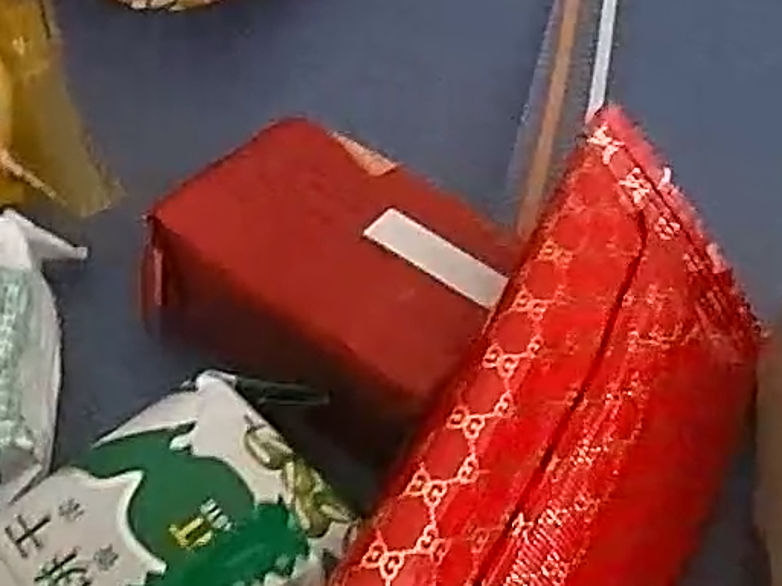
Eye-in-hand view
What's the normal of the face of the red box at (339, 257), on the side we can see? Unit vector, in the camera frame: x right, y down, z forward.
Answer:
(0.10, -0.62, -0.78)
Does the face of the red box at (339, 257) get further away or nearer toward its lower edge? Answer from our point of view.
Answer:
Nearer.
